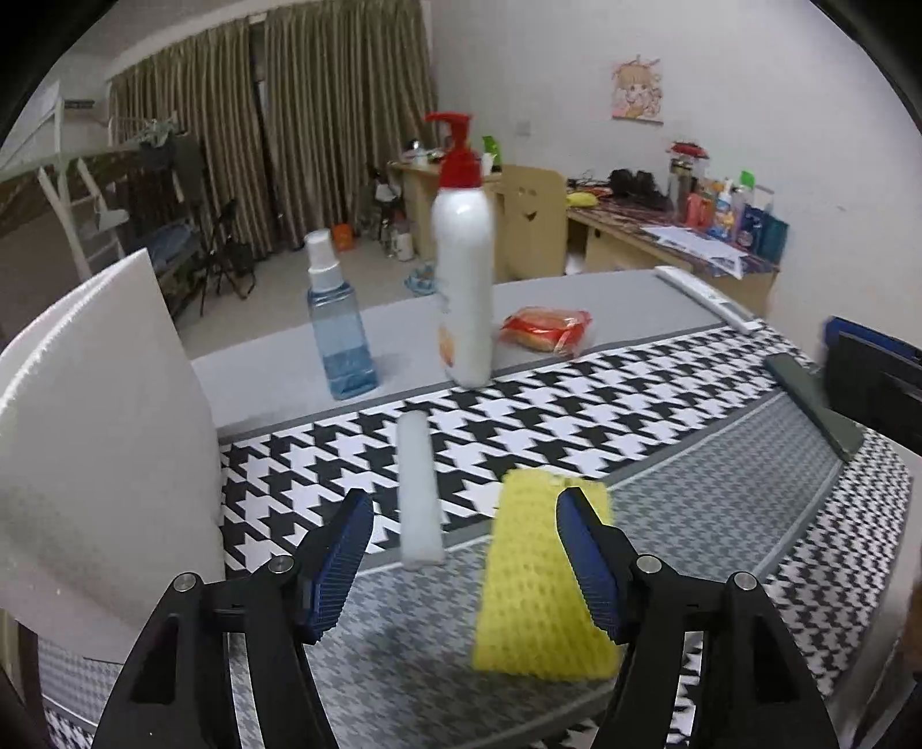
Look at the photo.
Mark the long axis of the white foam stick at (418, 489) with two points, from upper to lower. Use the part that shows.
(412, 410) and (425, 567)

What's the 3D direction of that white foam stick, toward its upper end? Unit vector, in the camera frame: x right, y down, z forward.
x=-0.13, y=-0.69, z=0.71

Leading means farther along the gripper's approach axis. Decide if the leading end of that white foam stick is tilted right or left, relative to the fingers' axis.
Left

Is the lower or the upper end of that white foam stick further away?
The upper end

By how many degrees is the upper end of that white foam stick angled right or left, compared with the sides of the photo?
5 degrees left

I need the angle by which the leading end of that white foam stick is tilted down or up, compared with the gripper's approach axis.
33 degrees up

